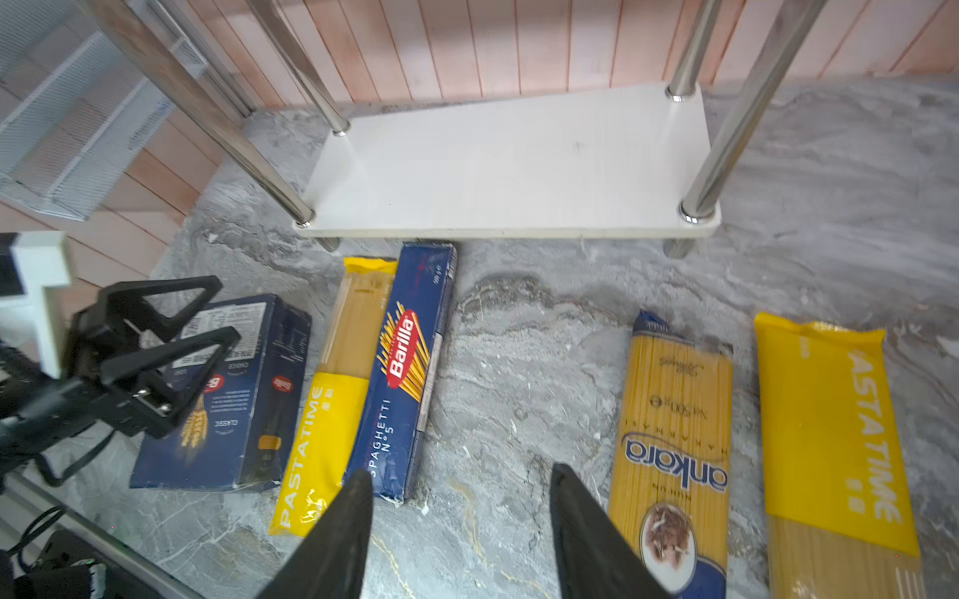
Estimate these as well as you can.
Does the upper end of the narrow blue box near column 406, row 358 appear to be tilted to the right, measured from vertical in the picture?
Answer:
yes
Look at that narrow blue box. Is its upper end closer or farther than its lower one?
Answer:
farther
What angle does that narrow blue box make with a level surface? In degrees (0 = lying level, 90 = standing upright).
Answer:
0°
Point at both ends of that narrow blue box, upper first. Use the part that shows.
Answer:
column 434, row 239 and column 374, row 497
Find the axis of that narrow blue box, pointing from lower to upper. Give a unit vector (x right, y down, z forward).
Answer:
(0.15, -0.91, 0.39)
